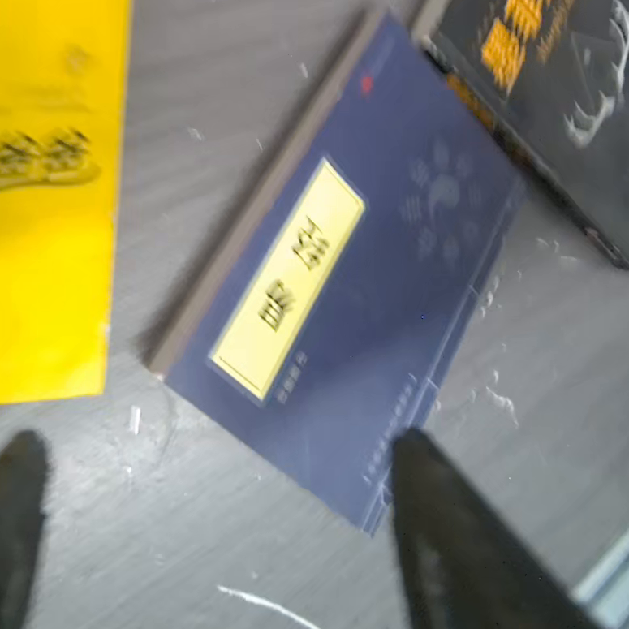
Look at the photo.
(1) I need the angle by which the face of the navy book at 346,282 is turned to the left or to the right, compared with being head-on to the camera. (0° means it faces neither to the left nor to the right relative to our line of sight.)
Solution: 42 degrees right
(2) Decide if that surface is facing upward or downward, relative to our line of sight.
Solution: down
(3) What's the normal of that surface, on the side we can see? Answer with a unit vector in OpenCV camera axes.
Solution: (0.62, 0.18, -0.77)
